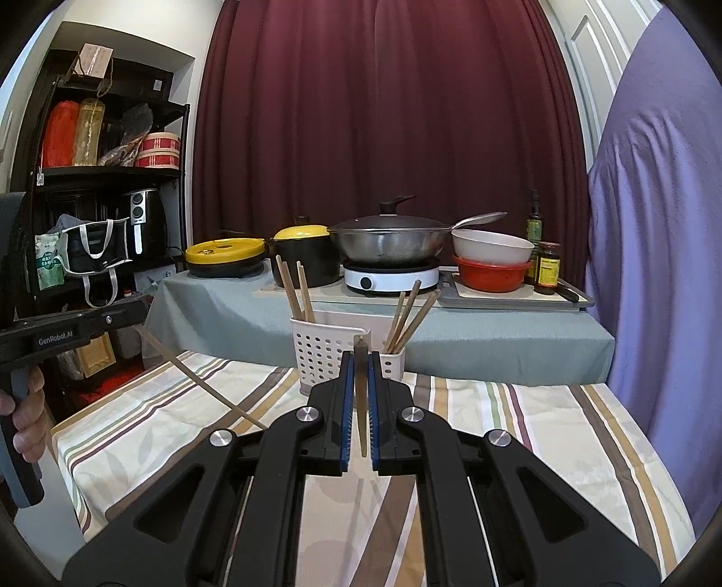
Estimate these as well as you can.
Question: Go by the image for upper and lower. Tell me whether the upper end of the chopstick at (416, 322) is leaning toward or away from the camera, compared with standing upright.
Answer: Toward.

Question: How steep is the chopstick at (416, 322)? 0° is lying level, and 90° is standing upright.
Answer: 56 degrees.

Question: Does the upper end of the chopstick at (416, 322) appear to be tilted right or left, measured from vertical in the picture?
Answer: Right.

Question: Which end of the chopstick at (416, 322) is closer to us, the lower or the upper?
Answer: Upper.

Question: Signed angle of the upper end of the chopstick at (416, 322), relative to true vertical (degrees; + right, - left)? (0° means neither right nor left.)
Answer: 27

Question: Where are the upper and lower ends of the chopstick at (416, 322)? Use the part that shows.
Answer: (438, 289) and (392, 355)

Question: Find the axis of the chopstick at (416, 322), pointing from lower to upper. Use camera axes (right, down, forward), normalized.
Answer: (0.32, -0.70, -0.64)

